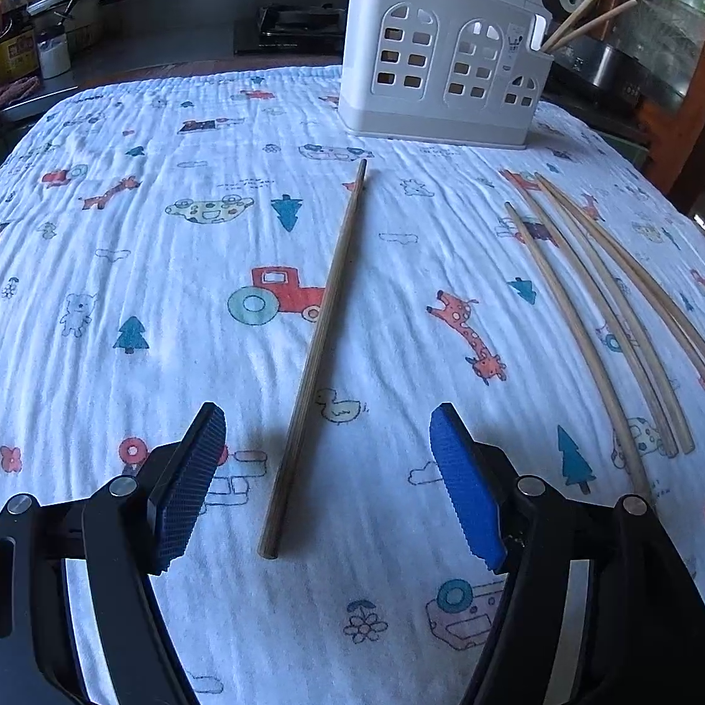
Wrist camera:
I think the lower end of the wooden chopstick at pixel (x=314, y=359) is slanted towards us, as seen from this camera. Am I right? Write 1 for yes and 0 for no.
1

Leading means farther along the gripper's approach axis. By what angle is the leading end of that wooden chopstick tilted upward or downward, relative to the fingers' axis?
36° upward

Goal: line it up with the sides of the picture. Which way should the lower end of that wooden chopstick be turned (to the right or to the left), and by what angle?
turn it 14° to the right

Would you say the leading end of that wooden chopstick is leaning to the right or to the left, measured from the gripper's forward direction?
to the right

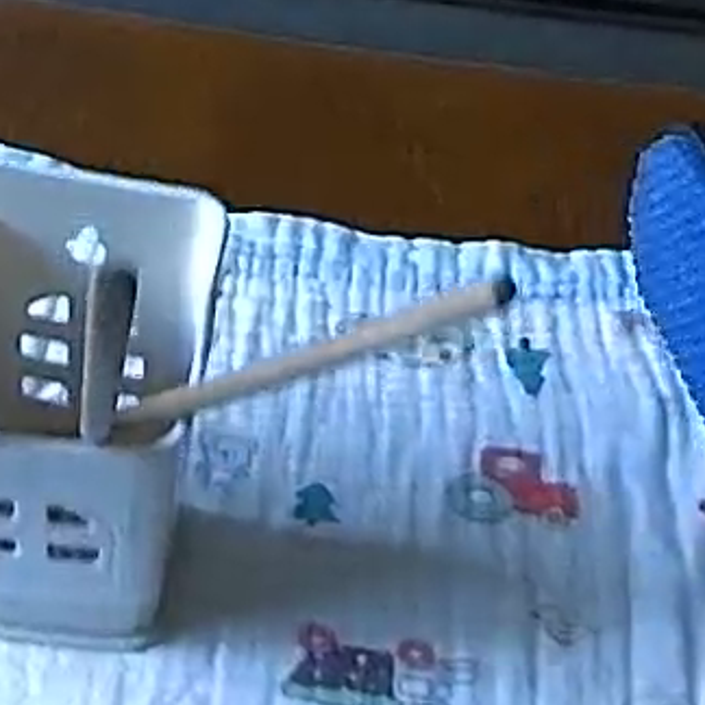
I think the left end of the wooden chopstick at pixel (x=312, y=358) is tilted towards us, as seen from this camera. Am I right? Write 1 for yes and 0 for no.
0

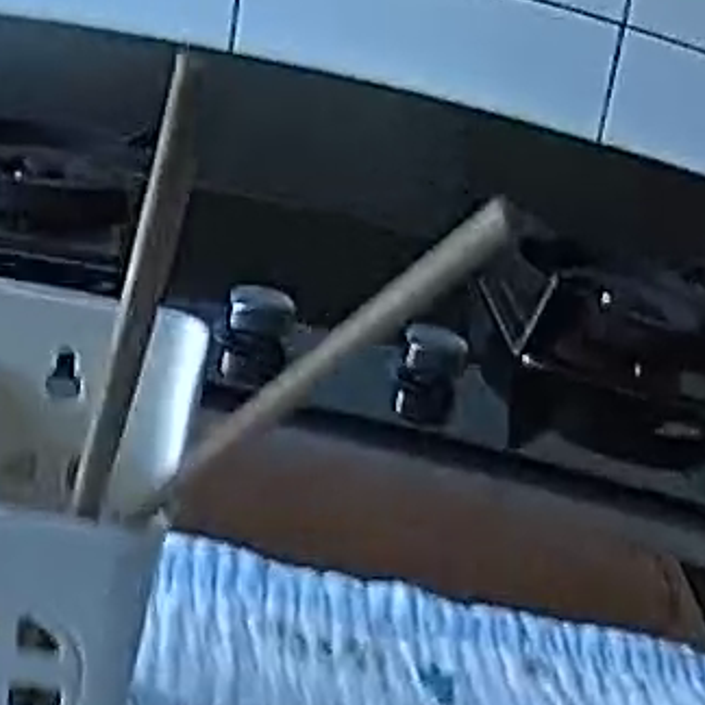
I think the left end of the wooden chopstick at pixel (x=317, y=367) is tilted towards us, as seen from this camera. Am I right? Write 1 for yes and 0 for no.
0

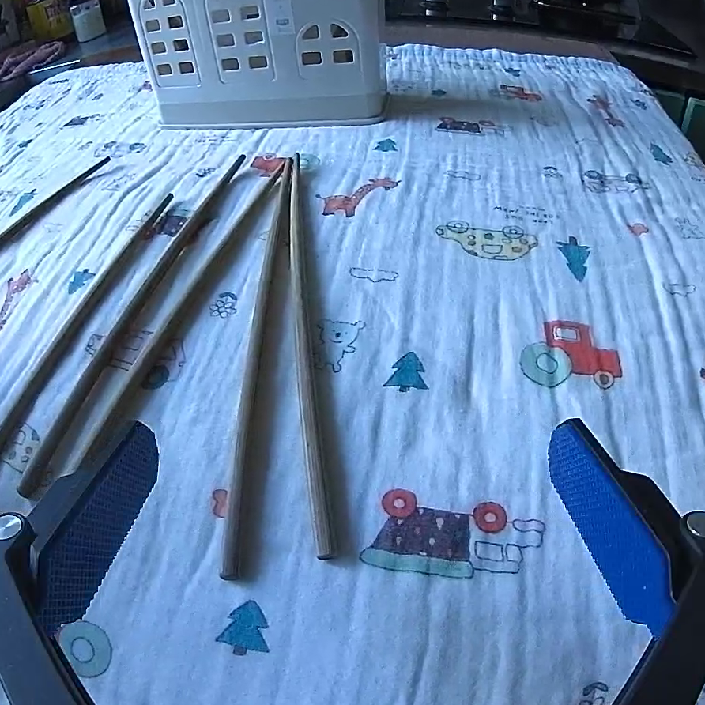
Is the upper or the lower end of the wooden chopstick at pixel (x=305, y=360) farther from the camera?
the upper end

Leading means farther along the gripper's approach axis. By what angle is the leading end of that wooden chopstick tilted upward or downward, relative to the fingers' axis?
30° upward

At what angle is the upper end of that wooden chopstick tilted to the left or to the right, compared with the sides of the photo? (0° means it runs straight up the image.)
5° to the left

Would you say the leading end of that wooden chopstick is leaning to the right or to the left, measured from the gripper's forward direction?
to the left

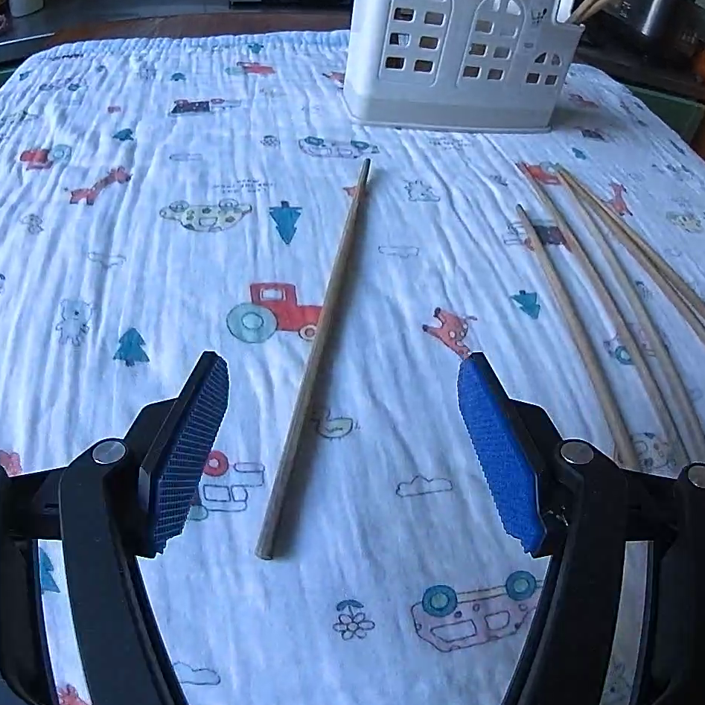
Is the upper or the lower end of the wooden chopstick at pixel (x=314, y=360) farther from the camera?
the upper end

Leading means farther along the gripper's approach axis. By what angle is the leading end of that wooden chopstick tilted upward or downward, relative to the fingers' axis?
29° upward

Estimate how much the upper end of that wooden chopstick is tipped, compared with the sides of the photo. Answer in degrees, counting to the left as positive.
-15

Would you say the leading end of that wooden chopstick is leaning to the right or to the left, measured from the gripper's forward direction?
to the right

